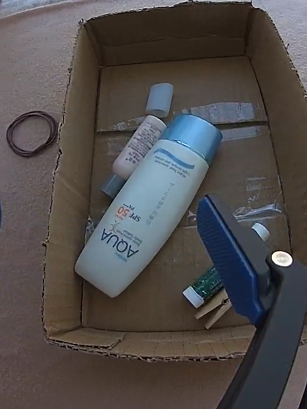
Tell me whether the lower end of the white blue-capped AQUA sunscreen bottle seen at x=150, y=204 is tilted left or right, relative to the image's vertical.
Left.
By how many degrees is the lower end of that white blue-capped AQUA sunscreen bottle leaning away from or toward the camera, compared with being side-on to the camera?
Toward the camera by 13°.
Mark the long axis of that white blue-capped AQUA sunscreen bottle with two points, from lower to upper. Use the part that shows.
x=93, y=285 and x=202, y=118
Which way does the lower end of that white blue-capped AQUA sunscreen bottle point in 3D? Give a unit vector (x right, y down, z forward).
(-0.52, 0.83, -0.21)
